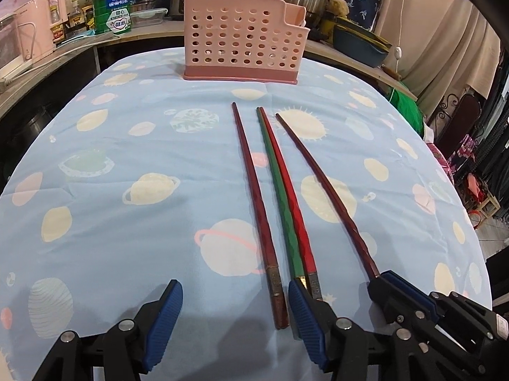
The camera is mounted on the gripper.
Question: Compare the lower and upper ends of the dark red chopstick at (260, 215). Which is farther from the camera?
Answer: The upper end

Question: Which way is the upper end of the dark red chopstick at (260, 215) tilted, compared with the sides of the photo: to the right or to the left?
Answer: To the left

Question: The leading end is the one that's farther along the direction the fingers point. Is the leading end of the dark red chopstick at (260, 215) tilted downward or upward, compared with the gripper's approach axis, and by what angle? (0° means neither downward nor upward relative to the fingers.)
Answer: Upward by 45 degrees

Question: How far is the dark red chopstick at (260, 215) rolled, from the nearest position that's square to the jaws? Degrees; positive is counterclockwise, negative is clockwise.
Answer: 10

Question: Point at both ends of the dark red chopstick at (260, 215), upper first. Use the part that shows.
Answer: (232, 102) and (282, 328)

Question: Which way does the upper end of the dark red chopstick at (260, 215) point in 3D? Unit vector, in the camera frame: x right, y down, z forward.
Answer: (-0.18, -0.78, 0.60)

